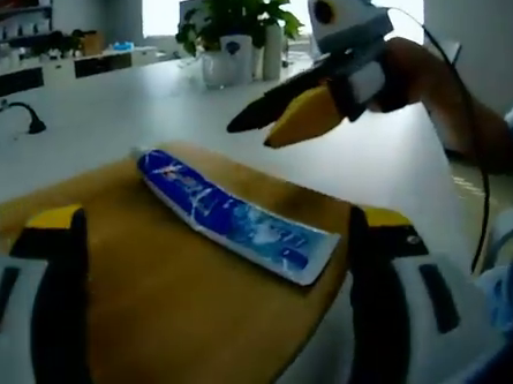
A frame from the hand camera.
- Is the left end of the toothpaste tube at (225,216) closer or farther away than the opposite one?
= farther away
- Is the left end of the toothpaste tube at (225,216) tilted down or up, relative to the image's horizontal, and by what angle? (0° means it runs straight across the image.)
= up by 31 degrees
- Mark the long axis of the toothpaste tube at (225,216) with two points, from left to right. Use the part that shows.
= (132,153) and (325,266)
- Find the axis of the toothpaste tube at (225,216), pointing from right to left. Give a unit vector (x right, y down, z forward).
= x=-0.84, y=-0.42, z=0.36
